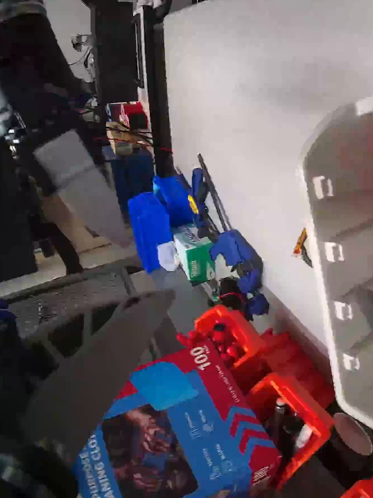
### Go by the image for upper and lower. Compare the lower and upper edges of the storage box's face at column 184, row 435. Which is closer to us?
Lower

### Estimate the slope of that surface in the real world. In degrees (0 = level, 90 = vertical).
86°

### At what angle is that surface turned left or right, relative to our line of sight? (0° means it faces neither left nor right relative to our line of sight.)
Left by 5°

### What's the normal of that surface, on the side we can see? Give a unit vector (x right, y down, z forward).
(-0.03, -0.84, -0.55)

